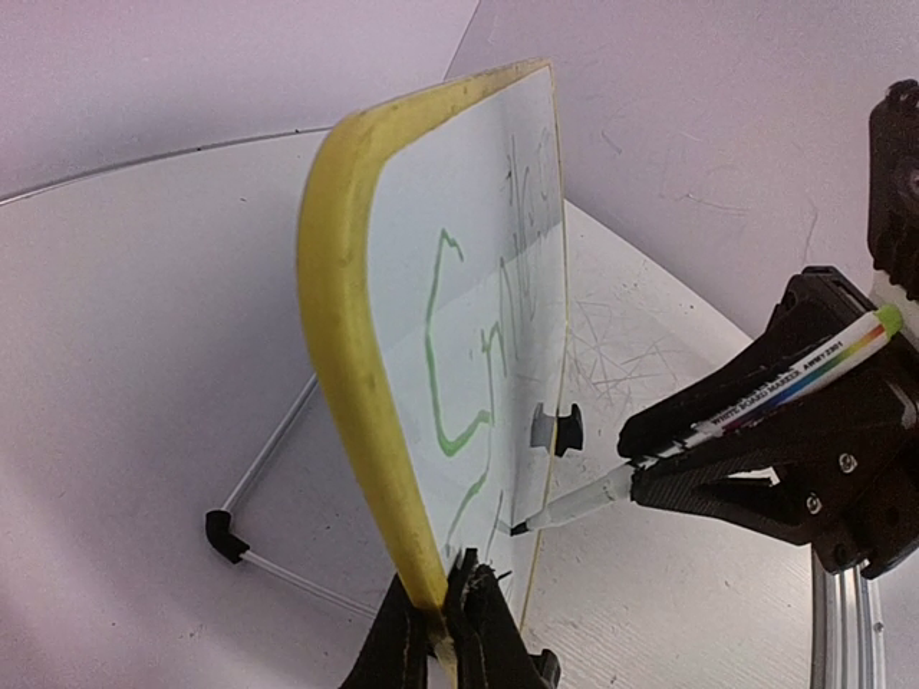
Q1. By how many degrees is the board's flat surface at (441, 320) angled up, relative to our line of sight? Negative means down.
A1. 2

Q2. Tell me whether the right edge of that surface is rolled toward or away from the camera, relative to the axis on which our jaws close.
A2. Away from the camera

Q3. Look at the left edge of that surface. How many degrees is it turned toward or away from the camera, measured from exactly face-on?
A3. 72 degrees toward the camera

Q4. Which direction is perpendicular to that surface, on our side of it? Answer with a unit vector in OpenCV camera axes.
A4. [0.96, 0.00, -0.28]

